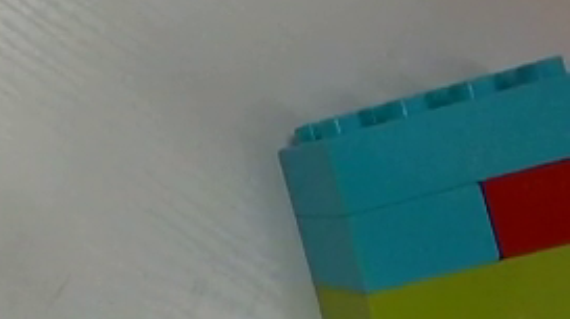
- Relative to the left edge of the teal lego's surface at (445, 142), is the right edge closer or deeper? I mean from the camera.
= Deeper
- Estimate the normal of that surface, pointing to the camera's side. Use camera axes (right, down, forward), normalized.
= (0.32, -0.06, -0.95)
